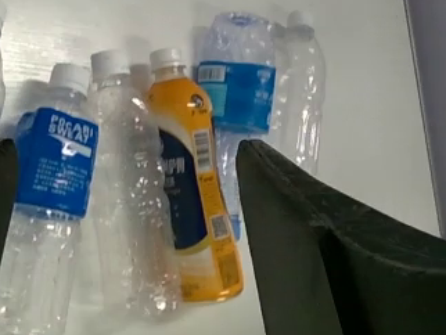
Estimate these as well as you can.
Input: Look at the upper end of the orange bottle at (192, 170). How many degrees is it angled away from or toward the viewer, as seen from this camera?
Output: 1° toward the viewer
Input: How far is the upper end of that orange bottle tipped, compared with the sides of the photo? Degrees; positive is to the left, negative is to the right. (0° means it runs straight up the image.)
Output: 10
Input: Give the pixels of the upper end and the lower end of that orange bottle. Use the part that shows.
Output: (170, 48) and (215, 301)
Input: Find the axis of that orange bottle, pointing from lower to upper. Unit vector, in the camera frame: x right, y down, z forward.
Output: x=-0.18, y=-0.98, z=-0.02
